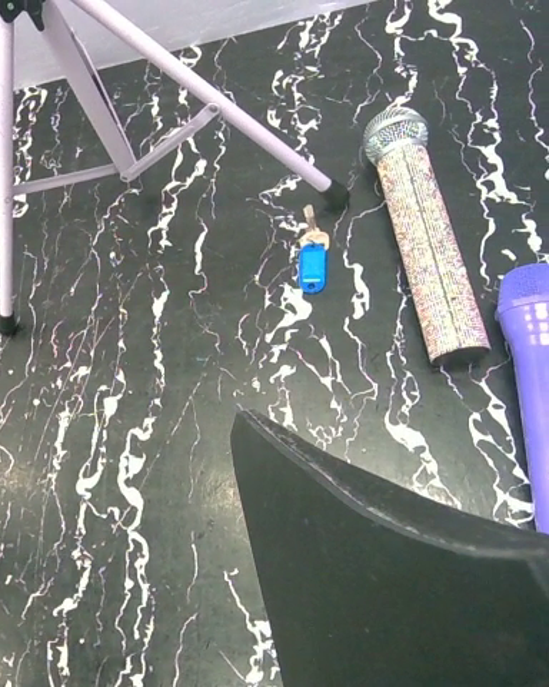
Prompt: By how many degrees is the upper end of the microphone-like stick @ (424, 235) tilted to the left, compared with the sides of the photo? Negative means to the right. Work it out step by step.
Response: Ends: upper (385, 109); lower (463, 360)
Result: 17

